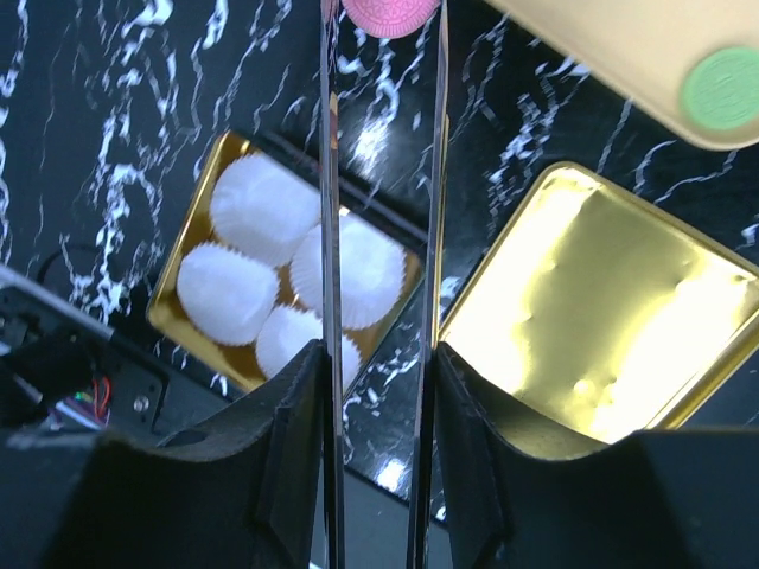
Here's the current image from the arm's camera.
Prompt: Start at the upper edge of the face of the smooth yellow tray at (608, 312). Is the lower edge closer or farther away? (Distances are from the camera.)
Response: Farther away

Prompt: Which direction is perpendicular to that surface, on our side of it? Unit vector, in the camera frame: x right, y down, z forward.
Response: x=-0.27, y=0.26, z=-0.93

